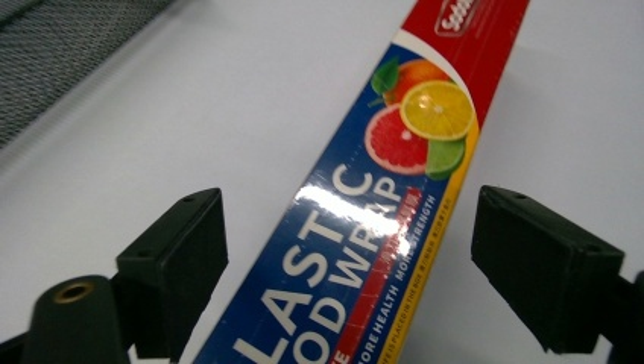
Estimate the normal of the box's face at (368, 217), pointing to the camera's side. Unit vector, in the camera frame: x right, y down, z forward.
x=-0.05, y=-0.45, z=-0.89
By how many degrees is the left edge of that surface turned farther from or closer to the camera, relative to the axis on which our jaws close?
farther from the camera by 4 degrees
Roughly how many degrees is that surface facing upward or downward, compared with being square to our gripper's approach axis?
upward by 44 degrees
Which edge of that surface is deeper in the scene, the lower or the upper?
the upper edge
